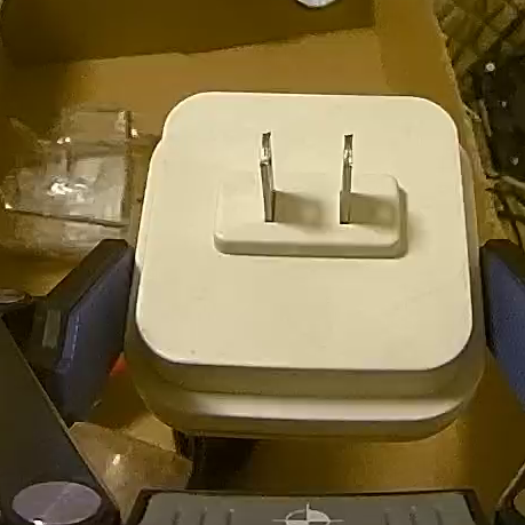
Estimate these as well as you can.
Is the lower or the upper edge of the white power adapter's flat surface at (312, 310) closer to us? Lower.
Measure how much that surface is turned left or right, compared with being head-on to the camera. 1° left.
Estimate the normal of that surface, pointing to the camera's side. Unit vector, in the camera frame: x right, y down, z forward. [-0.07, -0.46, -0.88]
